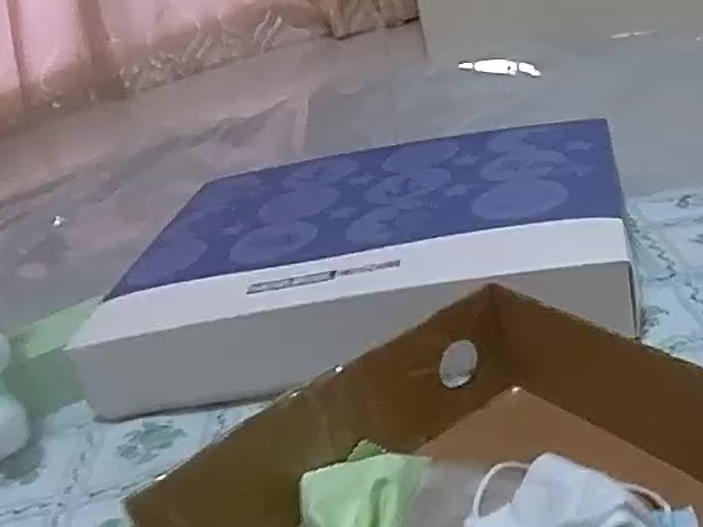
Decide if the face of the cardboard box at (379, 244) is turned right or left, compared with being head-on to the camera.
left
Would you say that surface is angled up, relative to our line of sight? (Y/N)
Y
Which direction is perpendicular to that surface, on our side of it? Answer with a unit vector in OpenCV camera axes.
[-0.26, -0.88, -0.40]
